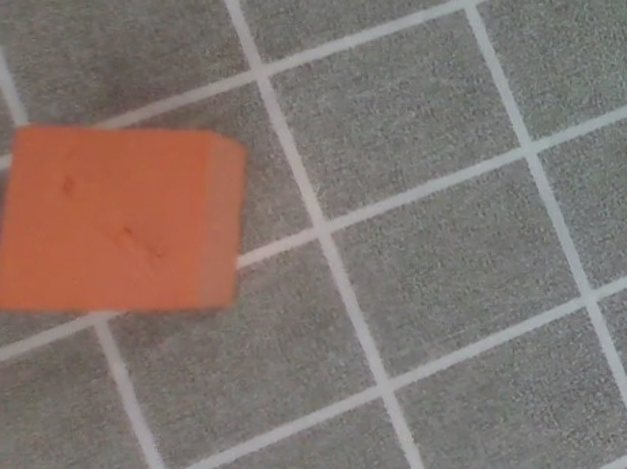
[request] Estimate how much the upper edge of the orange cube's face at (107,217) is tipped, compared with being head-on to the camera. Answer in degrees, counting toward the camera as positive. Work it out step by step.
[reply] Normal (right, down, forward): (-0.16, -0.02, -0.99)
Result: -2
